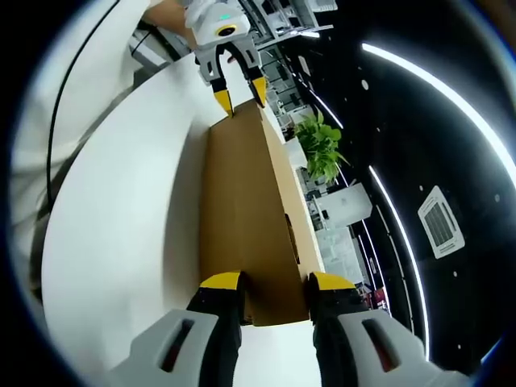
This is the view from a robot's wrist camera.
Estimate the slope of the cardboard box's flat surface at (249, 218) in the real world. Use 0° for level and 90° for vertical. 88°.
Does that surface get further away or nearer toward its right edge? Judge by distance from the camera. Nearer.
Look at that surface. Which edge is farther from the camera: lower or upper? The upper edge.
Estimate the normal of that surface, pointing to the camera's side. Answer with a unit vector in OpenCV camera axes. (-0.53, -0.44, -0.73)
